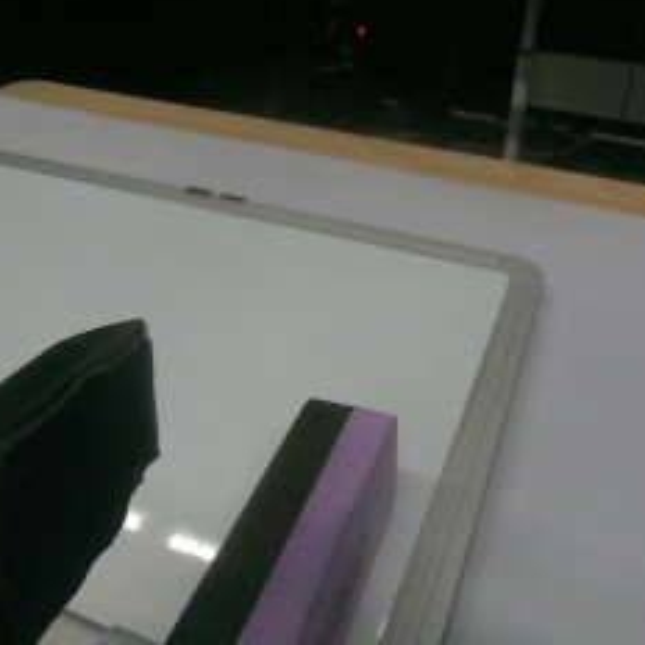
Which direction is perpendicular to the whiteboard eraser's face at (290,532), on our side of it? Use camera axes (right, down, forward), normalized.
(-0.05, -0.77, -0.63)
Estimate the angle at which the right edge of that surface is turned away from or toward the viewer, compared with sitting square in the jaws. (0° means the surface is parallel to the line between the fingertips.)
1° away
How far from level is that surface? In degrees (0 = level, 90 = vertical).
2°
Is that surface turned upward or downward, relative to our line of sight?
up
